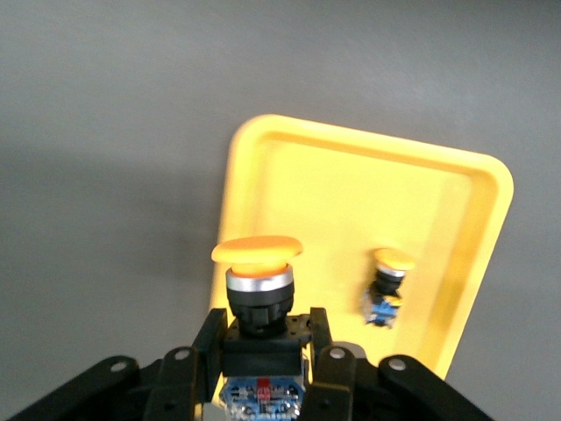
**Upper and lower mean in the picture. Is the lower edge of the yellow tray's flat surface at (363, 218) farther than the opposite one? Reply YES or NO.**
YES

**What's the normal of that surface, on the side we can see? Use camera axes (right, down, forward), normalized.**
(-0.03, 0.27, -0.96)

